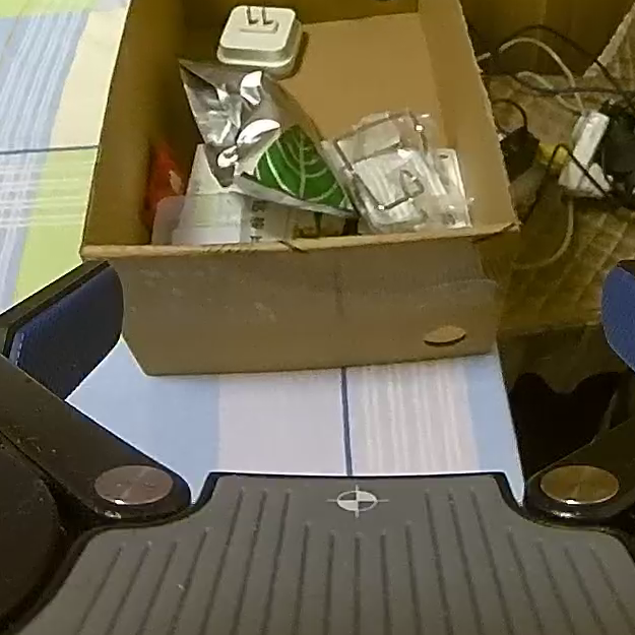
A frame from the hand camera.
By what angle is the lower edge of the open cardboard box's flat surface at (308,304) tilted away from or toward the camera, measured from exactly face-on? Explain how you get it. Normal (right, down, forward): [0.03, 0.86, -0.50]
Result: away by 59°
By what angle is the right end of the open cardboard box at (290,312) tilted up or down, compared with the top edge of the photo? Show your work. Ends: right (499,298); left (82,314)
Result: up by 2°
